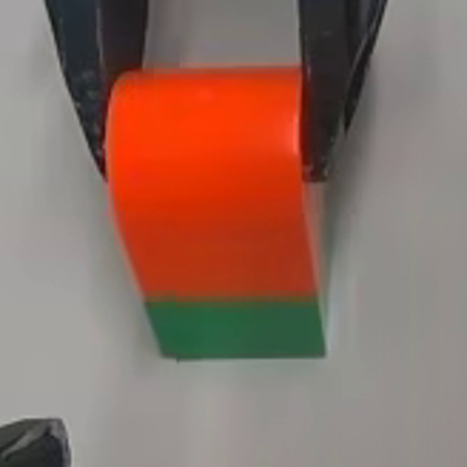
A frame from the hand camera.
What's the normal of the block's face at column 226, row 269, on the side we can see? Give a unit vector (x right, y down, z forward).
x=-0.05, y=0.75, z=-0.66
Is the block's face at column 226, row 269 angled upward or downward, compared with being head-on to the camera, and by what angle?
51 deg downward.
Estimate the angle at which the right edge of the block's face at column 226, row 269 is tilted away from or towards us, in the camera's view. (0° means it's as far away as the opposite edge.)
4 deg towards us.
